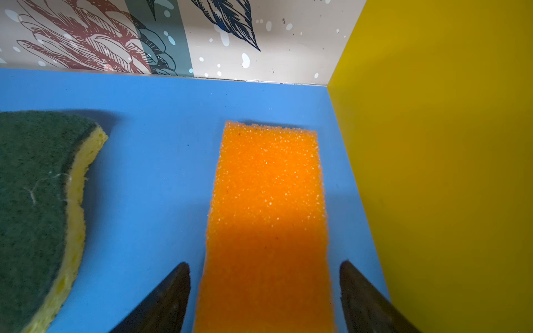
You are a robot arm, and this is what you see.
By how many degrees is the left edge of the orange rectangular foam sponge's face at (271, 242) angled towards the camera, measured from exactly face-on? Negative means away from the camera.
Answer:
9
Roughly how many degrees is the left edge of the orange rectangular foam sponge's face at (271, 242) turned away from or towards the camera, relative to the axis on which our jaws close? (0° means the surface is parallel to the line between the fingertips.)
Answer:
towards the camera by 7 degrees
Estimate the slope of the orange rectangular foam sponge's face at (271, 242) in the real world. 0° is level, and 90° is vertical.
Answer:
1 degree
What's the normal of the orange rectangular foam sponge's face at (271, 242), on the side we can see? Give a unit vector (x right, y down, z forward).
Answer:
(0.13, -0.46, -0.88)
